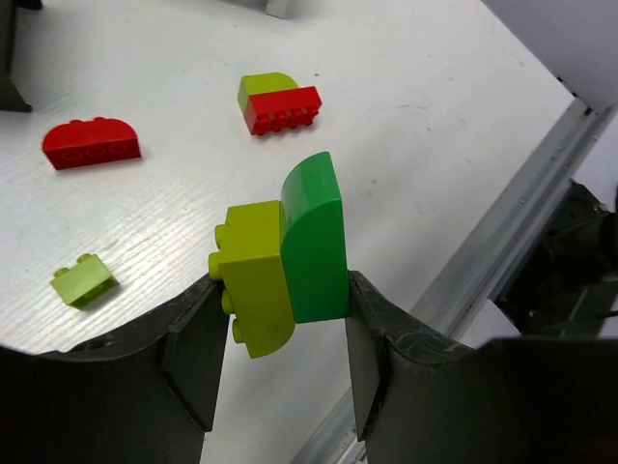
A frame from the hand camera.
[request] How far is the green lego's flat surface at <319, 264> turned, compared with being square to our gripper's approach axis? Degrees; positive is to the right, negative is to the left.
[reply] 4
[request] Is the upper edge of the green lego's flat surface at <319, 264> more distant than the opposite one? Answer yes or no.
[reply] no
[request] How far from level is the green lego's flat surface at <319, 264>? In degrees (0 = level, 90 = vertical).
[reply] 53 deg
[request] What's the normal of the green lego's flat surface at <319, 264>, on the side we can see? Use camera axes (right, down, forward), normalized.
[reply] [0.07, 0.57, -0.82]
